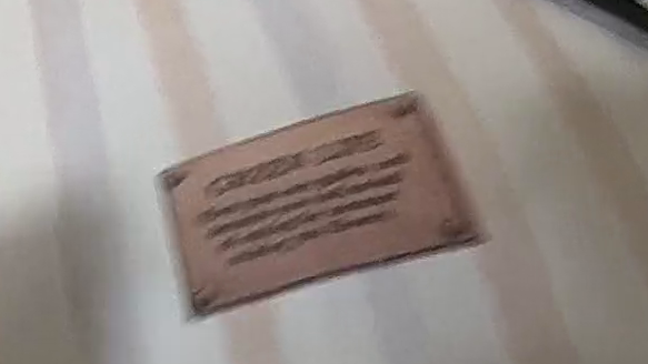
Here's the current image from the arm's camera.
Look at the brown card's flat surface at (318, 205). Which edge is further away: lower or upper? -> Upper
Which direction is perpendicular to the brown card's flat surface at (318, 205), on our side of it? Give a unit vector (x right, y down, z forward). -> [-0.20, -0.52, -0.83]
